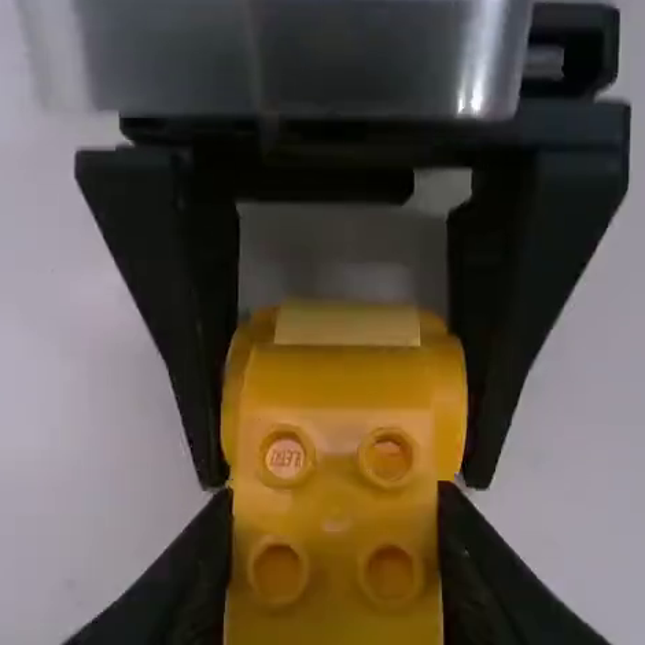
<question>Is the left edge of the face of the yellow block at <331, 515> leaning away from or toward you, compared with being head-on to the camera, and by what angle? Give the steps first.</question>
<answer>Normal (right, down, forward): (-0.04, -0.39, -0.92)
Result: 2° away from me</answer>
